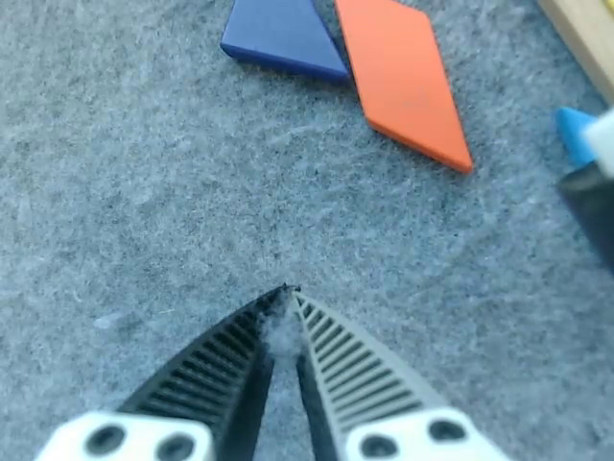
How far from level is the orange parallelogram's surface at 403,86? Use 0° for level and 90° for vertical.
1 deg
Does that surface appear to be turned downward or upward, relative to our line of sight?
Upward
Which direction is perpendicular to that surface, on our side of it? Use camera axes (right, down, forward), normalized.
x=-0.25, y=-0.07, z=-0.96
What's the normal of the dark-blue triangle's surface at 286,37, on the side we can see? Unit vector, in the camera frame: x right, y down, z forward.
x=-0.27, y=-0.05, z=-0.96
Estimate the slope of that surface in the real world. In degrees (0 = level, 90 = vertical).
2 deg
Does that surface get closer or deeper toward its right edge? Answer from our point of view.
Closer
